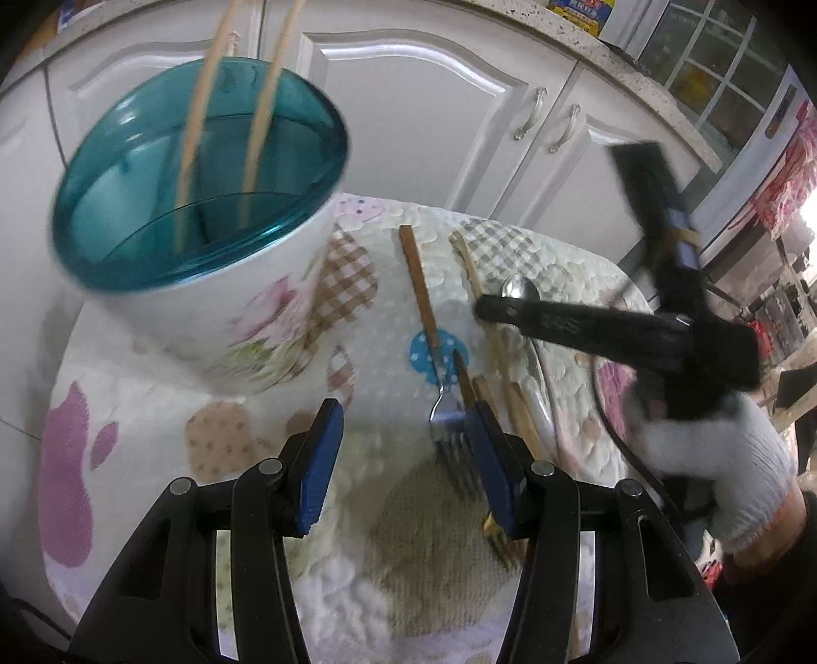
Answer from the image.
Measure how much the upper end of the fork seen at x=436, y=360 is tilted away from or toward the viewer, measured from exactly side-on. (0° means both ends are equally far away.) 26 degrees away from the viewer
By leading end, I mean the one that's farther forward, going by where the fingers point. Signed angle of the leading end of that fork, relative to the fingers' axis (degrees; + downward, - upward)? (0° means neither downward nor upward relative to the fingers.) -48
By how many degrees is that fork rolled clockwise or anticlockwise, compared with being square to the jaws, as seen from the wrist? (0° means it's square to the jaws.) 12 degrees anticlockwise
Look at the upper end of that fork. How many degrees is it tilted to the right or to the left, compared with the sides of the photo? 12 degrees to the left
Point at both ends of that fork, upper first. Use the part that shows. x=405, y=224 and x=463, y=497
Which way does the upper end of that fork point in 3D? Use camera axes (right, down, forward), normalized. x=-0.16, y=-0.88, z=0.45
